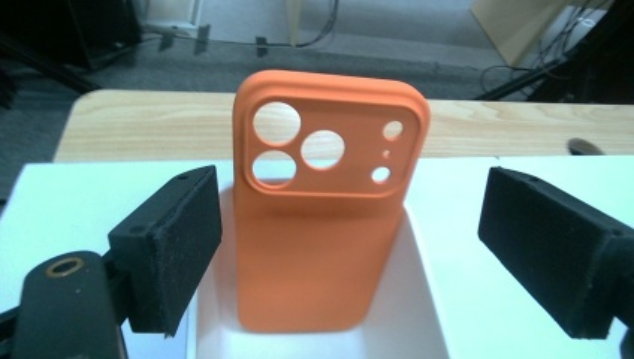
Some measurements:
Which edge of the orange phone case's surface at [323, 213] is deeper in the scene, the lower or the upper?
lower

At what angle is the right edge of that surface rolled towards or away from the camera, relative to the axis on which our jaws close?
4 deg away

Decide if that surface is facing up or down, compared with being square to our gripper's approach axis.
down

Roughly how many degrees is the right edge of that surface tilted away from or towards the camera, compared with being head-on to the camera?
7 deg away

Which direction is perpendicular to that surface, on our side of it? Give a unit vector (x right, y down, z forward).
(0.07, 0.57, -0.82)

